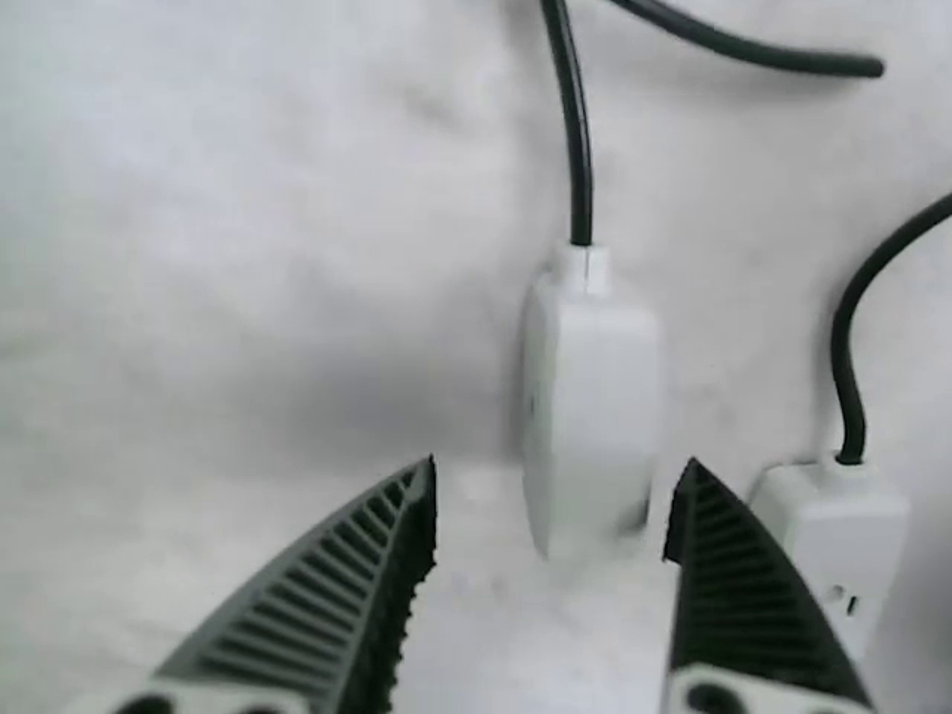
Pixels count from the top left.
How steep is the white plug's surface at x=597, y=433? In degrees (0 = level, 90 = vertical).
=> 16 deg
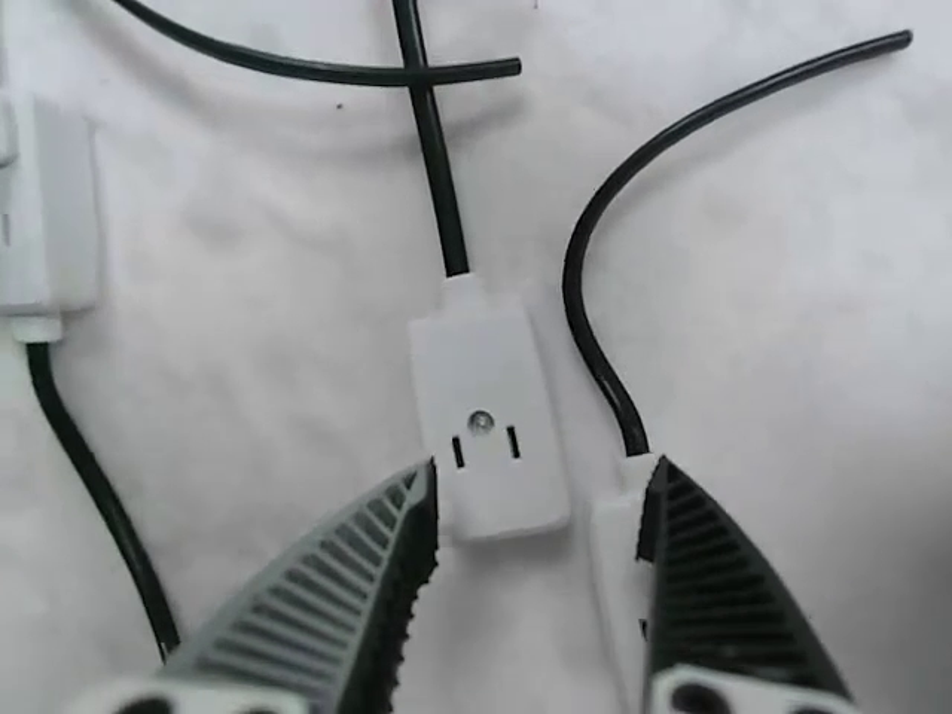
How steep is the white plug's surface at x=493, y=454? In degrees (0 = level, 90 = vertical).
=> 13 deg
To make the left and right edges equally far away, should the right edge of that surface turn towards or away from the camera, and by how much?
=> 0 deg
